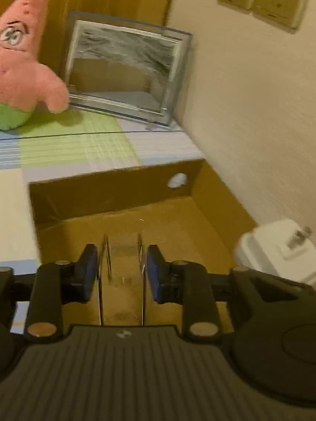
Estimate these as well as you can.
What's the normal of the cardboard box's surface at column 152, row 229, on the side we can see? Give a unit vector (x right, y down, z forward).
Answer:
(0.25, -0.64, -0.73)
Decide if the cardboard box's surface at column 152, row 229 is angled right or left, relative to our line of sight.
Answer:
Right.
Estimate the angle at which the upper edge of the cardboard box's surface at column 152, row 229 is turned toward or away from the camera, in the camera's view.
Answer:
Away from the camera by 37 deg.
